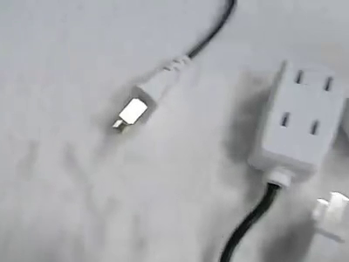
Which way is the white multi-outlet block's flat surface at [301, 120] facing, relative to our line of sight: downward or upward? Upward
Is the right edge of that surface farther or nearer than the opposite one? Farther
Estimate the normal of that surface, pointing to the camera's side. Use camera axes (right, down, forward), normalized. (0.08, -0.38, -0.92)
